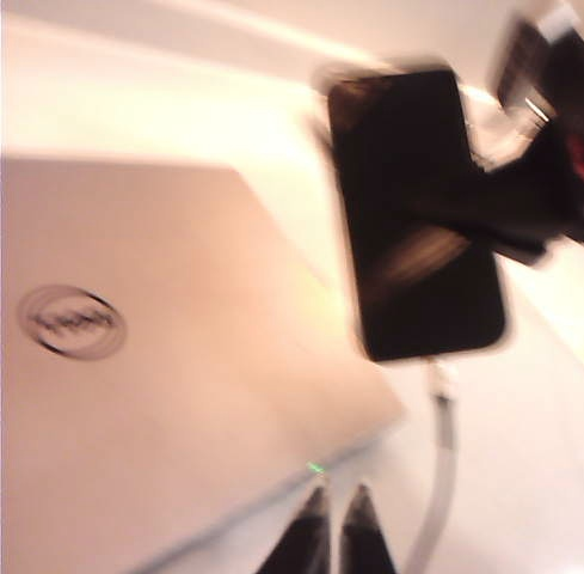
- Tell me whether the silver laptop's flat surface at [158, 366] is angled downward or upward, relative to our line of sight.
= Up.
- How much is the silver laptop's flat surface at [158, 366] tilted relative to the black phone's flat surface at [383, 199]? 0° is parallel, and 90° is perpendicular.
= 48°.
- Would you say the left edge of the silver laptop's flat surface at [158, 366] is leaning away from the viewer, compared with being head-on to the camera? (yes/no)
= No.
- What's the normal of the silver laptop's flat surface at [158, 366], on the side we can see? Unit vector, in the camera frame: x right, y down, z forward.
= x=0.45, y=-0.62, z=-0.64
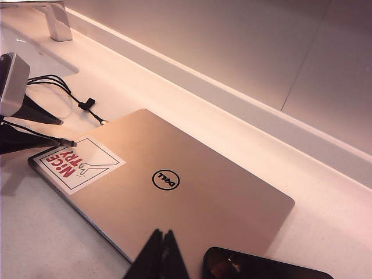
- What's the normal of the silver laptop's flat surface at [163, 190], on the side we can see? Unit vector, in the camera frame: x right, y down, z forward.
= x=0.17, y=-0.78, z=-0.60
